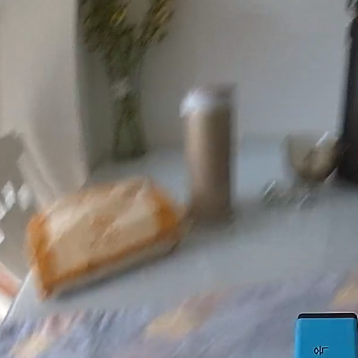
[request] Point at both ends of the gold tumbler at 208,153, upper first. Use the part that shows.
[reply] 206,85 and 213,222
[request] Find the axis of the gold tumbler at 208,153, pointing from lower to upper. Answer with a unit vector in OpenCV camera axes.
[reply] (-0.12, -0.95, -0.28)
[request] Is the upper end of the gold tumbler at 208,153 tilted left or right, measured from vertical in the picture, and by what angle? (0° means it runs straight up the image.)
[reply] Left by 3°
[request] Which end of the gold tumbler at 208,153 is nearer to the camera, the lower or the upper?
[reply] Upper
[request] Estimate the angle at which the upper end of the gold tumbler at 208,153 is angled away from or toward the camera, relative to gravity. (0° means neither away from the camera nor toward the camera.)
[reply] Away by 2°
